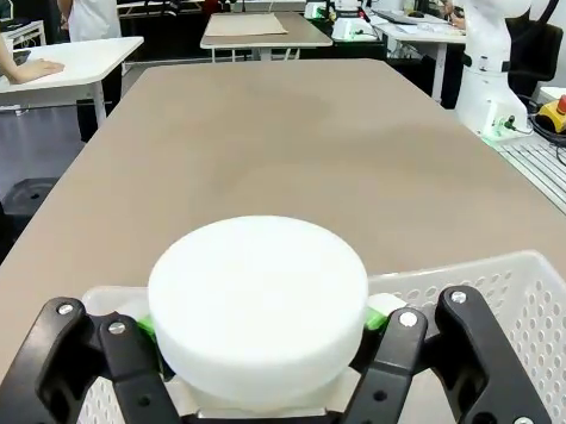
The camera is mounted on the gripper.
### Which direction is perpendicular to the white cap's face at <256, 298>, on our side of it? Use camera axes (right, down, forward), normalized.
x=-0.04, y=-0.81, z=-0.59

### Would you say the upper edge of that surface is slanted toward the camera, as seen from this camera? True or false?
false

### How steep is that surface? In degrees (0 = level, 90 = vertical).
4 deg

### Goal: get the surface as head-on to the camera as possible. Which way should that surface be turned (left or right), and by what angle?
turn it right by 5 deg

